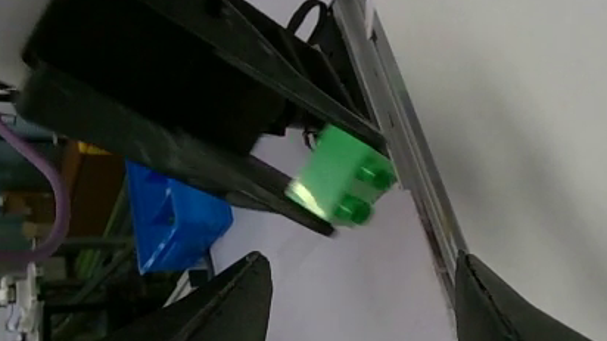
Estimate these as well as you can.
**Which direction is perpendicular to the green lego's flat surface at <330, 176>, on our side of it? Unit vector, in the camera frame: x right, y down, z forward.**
x=-0.43, y=-0.16, z=-0.89

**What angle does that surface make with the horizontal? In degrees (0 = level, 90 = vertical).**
37°

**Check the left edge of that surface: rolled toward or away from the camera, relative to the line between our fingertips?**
Away from the camera

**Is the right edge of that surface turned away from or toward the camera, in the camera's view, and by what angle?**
Toward the camera by 23°

